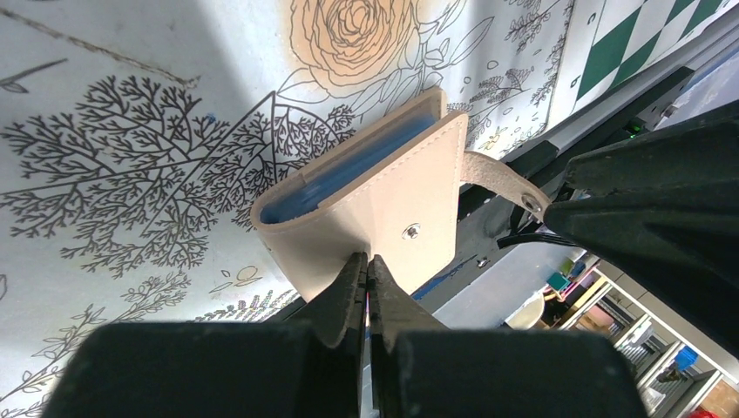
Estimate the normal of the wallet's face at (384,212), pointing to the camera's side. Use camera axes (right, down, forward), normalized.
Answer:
x=0.58, y=0.62, z=-0.53
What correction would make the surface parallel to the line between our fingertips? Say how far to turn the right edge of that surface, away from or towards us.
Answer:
turn it towards us by 36°
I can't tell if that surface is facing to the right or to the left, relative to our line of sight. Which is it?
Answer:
right
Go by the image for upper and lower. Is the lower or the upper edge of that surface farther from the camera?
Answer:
lower
